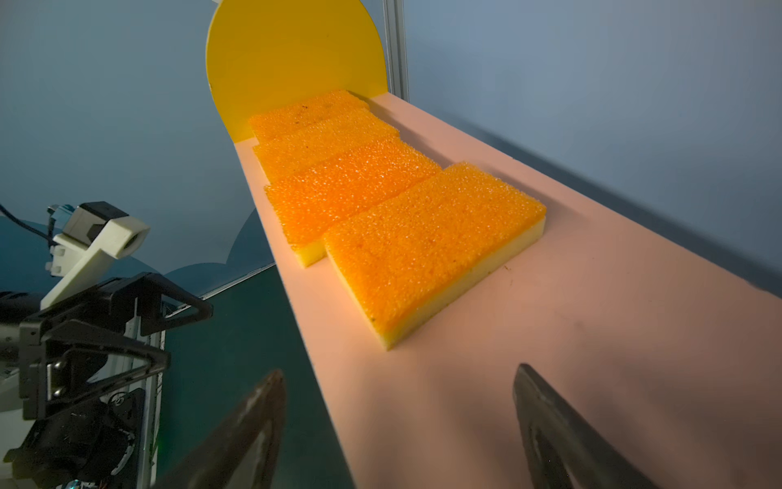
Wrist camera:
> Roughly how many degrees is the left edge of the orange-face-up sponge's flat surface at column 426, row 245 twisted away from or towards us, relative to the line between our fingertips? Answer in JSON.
{"direction": "away", "degrees": 6}
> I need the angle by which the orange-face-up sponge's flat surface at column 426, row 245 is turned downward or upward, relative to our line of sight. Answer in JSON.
{"direction": "up", "degrees": 43}
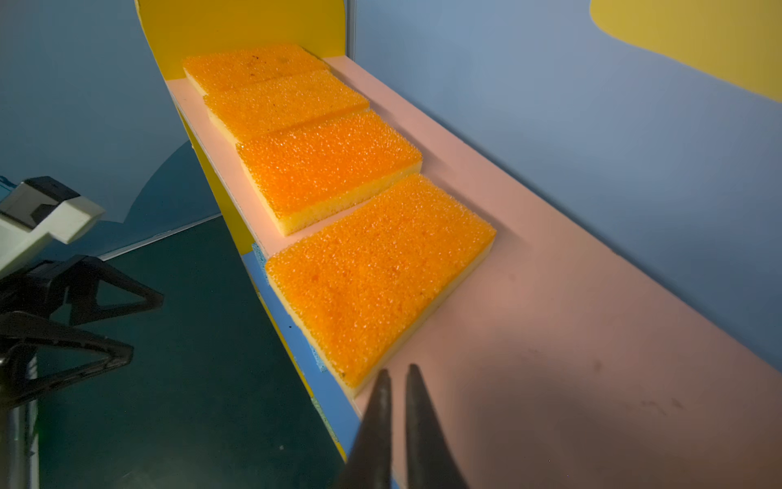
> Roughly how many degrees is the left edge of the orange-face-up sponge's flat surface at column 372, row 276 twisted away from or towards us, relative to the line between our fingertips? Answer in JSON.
{"direction": "towards", "degrees": 8}
